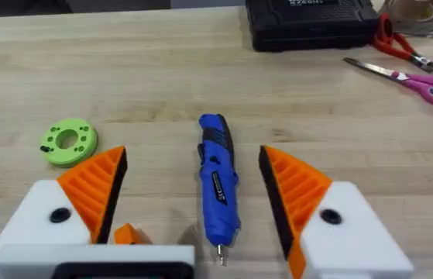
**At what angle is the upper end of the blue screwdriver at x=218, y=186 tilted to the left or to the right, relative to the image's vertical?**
3 degrees to the left

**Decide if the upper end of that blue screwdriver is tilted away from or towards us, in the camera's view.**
away from us

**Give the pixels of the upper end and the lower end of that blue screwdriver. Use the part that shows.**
x=214, y=113 and x=223, y=265

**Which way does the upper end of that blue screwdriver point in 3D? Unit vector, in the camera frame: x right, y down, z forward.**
(-0.05, -0.86, 0.51)

